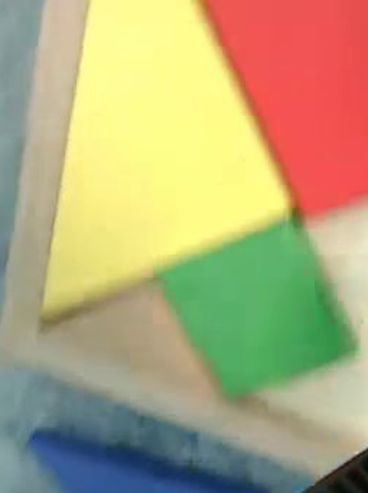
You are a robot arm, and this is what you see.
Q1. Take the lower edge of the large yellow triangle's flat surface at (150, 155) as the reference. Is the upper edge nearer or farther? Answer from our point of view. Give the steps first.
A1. Normal (right, down, forward): x=-0.43, y=0.26, z=-0.87
Result: nearer

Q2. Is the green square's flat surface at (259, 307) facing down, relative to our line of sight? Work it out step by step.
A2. Normal (right, down, forward): x=-0.43, y=0.27, z=-0.86
Result: yep

